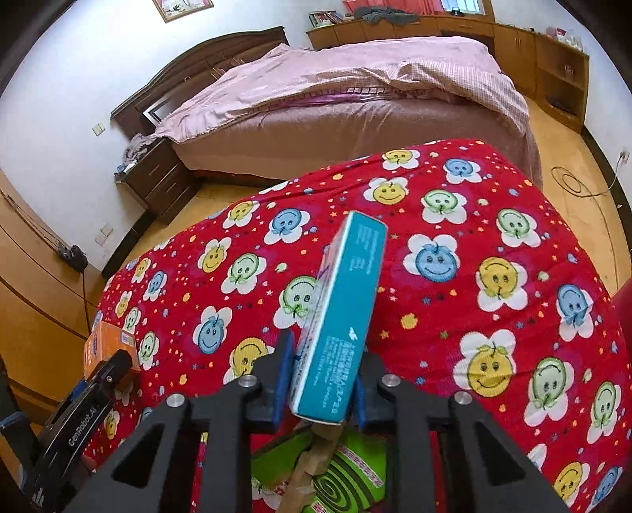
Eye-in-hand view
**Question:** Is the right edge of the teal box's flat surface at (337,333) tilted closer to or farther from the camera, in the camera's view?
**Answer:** Farther from the camera.

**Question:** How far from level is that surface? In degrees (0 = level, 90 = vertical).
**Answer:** 33°.

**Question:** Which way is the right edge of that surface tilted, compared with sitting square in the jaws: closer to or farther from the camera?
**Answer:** Farther from the camera.

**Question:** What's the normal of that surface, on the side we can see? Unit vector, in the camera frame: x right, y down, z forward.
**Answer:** (0.19, -0.39, -0.90)

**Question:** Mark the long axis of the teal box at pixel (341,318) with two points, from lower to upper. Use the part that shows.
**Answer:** (313,421) and (364,213)

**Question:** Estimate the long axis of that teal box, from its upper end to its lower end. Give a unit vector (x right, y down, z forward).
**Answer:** (-0.26, 0.86, -0.43)

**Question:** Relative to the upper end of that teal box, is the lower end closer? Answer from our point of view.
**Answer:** Yes.

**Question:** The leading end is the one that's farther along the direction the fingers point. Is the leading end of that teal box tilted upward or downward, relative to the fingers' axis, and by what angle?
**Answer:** Upward by 53°.

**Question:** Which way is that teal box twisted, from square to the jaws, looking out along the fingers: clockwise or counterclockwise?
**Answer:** Clockwise.

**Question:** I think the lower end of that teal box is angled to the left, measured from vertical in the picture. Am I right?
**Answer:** Yes.

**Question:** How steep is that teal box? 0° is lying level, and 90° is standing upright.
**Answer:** 6°.

